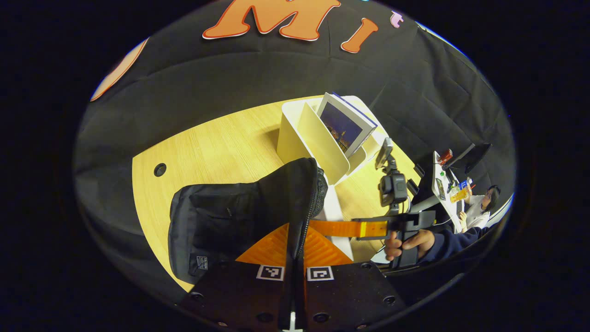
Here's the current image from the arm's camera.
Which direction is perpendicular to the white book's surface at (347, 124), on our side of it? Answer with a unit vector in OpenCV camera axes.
(-0.78, 0.38, -0.50)
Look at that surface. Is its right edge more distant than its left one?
no
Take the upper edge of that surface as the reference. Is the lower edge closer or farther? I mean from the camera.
farther
